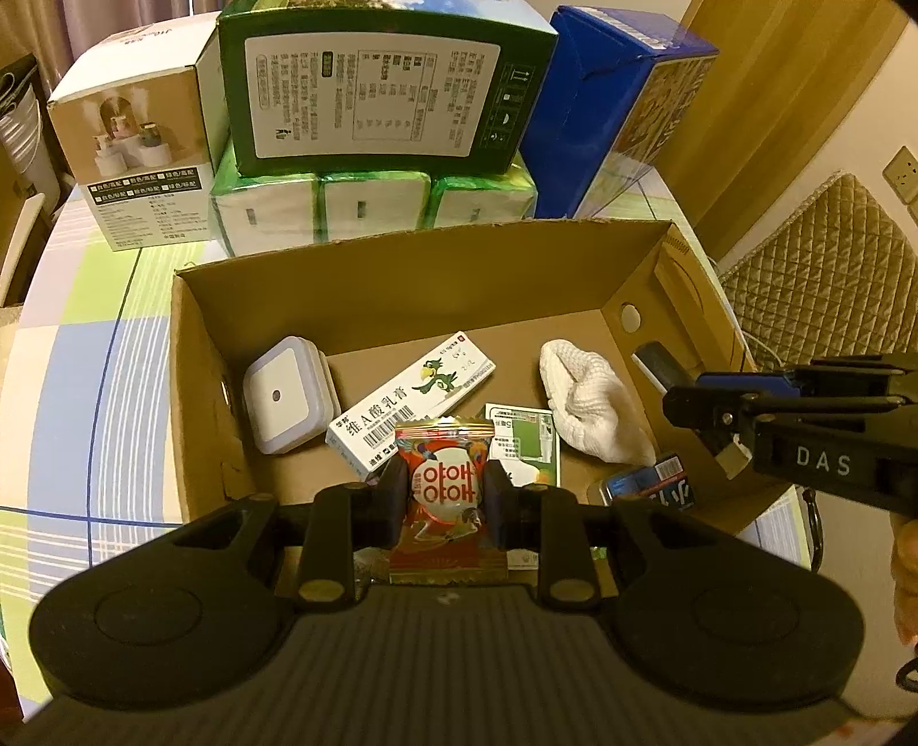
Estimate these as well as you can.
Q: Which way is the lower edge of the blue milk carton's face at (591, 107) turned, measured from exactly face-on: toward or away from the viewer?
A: away
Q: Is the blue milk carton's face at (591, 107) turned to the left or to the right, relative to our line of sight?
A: left
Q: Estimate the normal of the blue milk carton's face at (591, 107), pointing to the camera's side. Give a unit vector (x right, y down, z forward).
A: x=-0.63, y=0.63, z=-0.46
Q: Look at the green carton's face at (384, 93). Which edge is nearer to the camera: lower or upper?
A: upper
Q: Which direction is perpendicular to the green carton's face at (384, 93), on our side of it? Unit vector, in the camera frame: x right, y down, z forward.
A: x=0.16, y=0.91, z=-0.39
